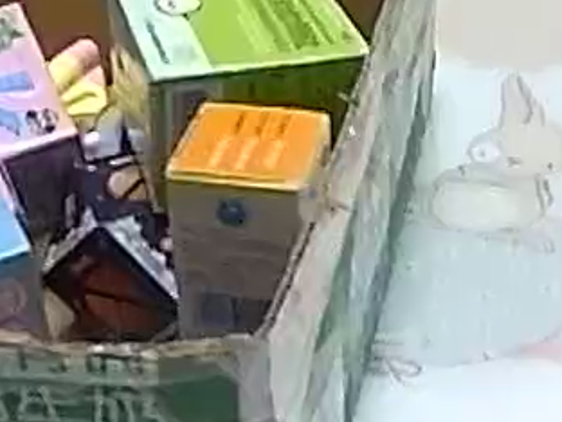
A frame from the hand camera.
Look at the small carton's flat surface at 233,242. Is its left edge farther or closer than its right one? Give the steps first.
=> Normal (right, down, forward): [-0.19, 0.55, -0.81]
Result: farther
